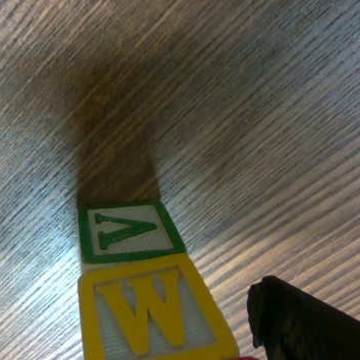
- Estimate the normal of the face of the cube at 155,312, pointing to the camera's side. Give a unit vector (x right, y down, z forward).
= (0.11, -0.86, -0.50)
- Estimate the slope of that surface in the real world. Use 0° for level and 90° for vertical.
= 87 degrees.
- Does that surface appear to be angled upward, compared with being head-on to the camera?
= Yes.
